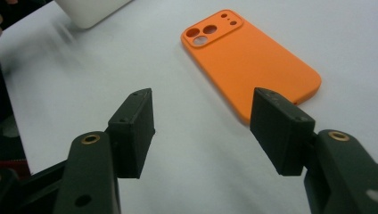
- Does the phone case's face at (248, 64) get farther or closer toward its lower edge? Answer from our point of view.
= closer
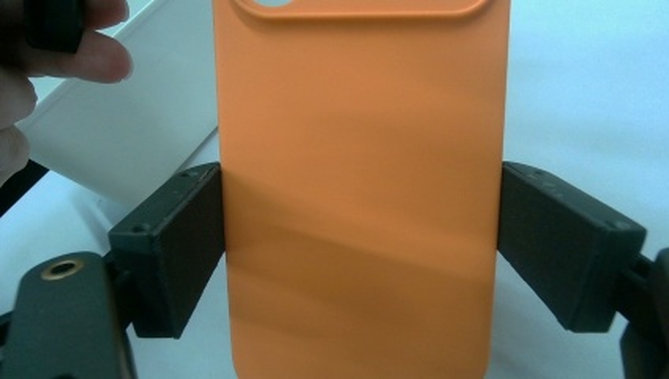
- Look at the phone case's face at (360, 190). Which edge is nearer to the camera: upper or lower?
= upper
